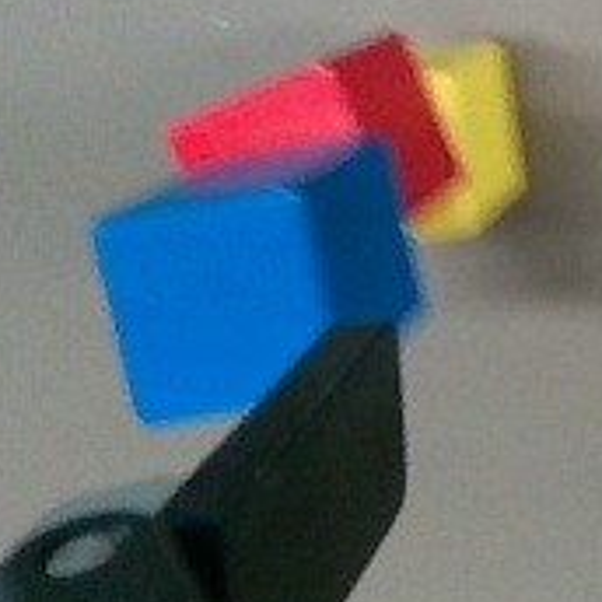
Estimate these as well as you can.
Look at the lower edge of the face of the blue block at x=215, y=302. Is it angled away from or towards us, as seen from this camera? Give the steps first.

Normal (right, down, forward): x=-0.42, y=0.35, z=-0.84
Result: Away

